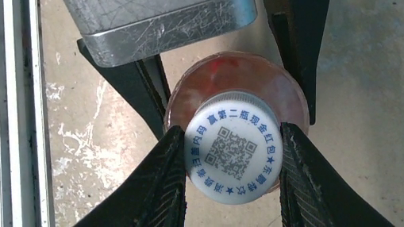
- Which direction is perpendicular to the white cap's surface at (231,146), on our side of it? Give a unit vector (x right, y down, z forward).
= (-0.16, 0.24, -0.96)
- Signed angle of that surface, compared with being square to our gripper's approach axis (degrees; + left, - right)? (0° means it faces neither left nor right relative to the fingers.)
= 3
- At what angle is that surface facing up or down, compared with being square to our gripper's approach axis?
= Up by 28 deg
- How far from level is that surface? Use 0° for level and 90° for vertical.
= 7 deg
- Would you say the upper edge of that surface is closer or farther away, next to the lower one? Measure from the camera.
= Closer
